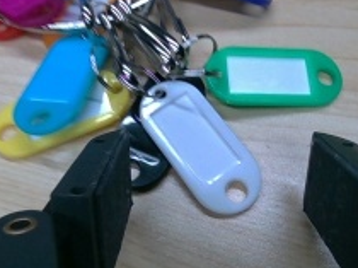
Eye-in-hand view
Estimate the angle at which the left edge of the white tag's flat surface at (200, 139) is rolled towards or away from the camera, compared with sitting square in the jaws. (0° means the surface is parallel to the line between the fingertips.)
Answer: 1 degree towards the camera
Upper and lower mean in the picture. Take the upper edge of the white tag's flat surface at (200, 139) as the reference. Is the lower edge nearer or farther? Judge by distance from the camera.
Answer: Nearer
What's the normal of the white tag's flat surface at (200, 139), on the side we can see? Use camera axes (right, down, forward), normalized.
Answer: x=0.01, y=-0.35, z=-0.94
